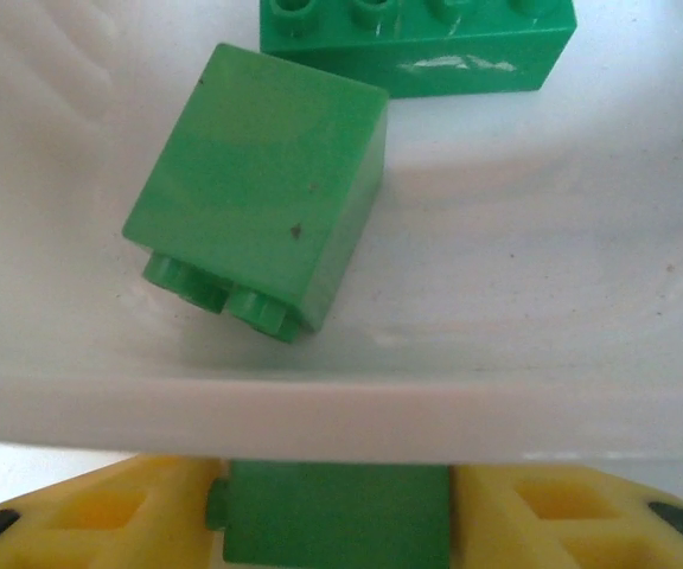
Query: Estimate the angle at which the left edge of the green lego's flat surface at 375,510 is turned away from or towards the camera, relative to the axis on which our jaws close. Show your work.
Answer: Normal (right, down, forward): [0.06, -0.21, -0.98]
Line between the fingertips: [1.00, -0.02, 0.04]
Result: Towards the camera by 1 degree
